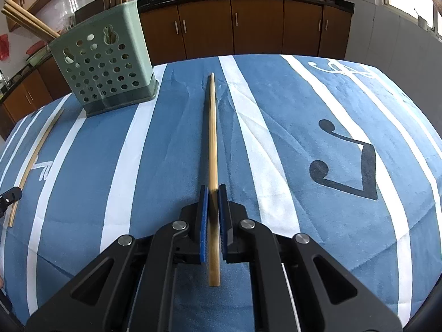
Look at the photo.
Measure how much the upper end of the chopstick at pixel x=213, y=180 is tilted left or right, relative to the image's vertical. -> 0 deg
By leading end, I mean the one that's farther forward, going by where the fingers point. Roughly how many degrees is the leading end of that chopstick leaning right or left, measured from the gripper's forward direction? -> 1 deg left
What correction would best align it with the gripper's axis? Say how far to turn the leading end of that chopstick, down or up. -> turn it 35 deg down
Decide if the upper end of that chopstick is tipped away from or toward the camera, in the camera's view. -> away
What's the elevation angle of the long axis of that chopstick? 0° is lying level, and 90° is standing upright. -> 1 deg
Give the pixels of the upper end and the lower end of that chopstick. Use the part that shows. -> x=212, y=72 and x=214, y=286
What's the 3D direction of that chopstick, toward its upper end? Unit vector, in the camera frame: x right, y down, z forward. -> [-0.03, -0.83, 0.56]
